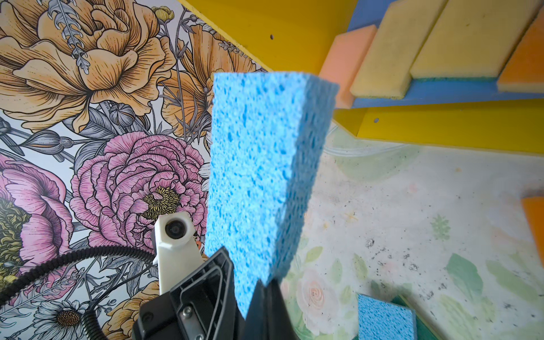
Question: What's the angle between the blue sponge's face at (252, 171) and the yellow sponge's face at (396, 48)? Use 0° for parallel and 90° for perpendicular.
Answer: 21 degrees.

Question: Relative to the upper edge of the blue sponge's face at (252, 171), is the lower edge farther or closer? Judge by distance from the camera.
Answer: Farther.

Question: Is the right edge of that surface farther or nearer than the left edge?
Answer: Nearer.

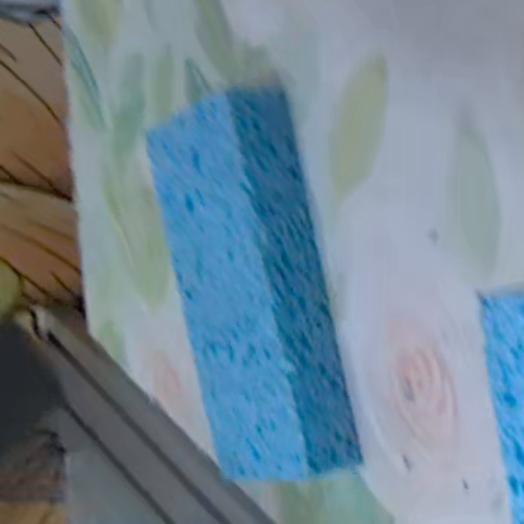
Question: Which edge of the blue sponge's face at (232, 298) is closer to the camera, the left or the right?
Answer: Right.

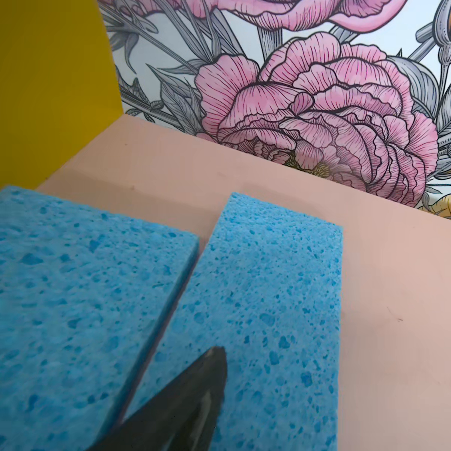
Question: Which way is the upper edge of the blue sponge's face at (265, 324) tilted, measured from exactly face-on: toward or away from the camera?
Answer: Away.

